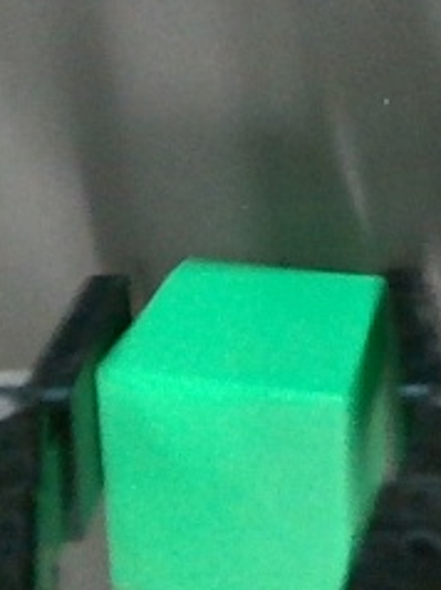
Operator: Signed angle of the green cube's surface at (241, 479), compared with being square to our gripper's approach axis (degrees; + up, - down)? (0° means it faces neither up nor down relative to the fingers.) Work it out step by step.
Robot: Normal (right, down, forward): [-0.26, 0.38, -0.89]
Fingers: [0.10, -0.37, 0.92]
Result: -1
